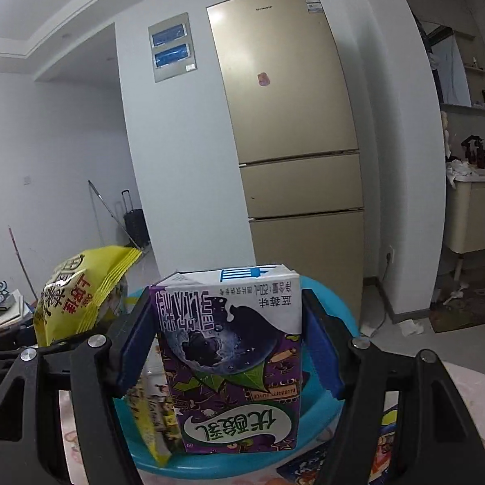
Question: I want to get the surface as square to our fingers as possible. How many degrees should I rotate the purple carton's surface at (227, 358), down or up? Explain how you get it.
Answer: Normal (right, down, forward): (0.01, 0.01, -1.00)
Fingers: (-0.06, -0.32, 0.95)
Result: Turn it 18 deg down

